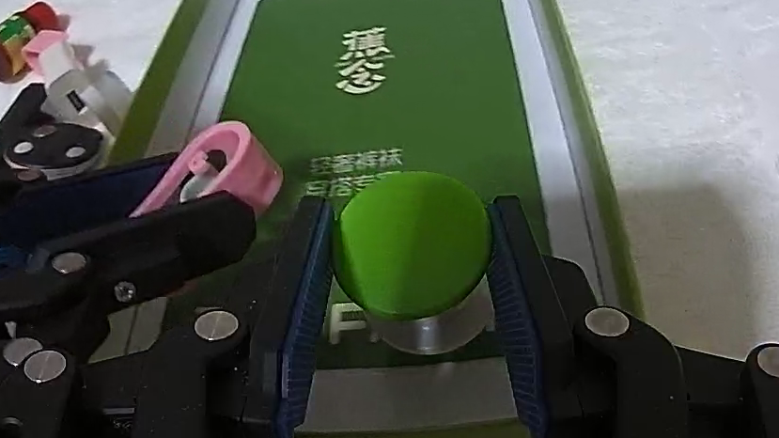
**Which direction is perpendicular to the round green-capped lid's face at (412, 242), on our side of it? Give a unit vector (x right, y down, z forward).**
[-0.12, -0.36, -0.93]

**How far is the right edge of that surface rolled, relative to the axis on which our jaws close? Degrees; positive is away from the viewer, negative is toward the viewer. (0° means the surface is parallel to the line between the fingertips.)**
-6

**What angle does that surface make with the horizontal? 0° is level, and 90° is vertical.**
14°.

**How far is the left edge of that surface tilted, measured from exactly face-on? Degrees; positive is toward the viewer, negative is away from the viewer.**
-5

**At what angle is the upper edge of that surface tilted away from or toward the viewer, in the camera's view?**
Away from the viewer by 19°.

